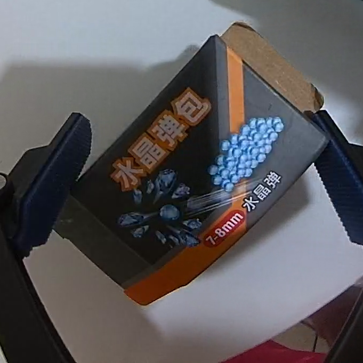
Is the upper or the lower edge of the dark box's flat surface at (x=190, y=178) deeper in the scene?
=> Lower
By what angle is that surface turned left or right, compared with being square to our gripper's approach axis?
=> Left by 3°
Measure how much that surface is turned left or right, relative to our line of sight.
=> Left by 4°
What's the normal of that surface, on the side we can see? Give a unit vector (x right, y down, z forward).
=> (-0.09, 0.28, -0.96)
